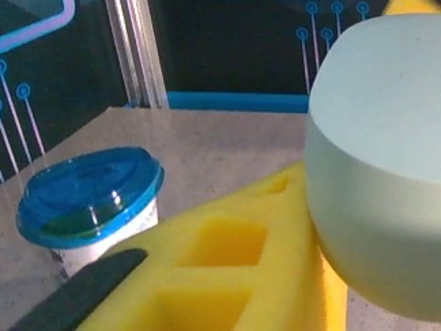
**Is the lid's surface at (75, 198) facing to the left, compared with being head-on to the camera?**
yes

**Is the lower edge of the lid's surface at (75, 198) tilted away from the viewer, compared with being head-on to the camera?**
no

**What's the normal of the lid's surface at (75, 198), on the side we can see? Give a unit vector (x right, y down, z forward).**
(-0.19, -0.75, -0.63)

